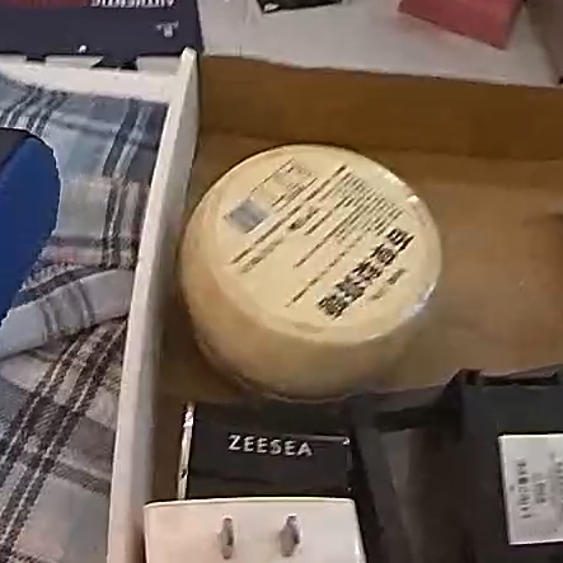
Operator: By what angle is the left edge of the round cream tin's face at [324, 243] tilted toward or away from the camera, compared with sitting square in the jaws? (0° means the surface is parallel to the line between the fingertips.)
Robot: toward by 12°
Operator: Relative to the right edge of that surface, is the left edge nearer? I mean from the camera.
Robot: yes
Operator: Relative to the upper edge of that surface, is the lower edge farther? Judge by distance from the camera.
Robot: no
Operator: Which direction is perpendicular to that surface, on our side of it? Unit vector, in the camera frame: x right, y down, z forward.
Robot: (0.13, -0.48, -0.87)
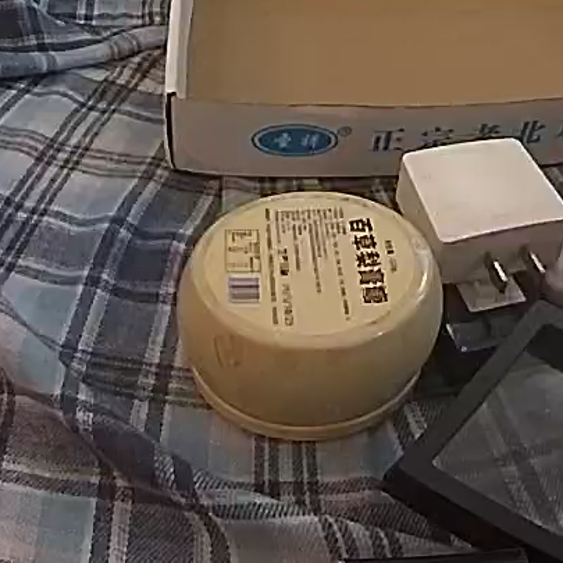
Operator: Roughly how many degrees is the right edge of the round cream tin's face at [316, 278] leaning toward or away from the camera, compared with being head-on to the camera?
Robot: away by 2°
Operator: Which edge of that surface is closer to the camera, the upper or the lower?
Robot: lower
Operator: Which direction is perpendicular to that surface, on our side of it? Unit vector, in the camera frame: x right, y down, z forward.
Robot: (0.01, -0.68, -0.74)
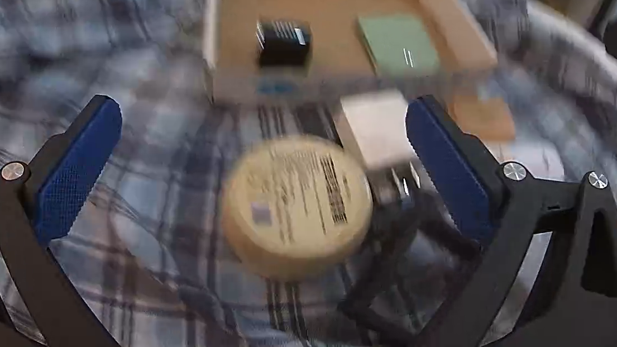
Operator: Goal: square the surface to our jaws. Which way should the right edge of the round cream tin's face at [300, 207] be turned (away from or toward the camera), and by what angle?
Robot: turn it toward the camera by 2°
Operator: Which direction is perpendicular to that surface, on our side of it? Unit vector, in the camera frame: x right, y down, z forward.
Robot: (0.14, -0.46, -0.87)
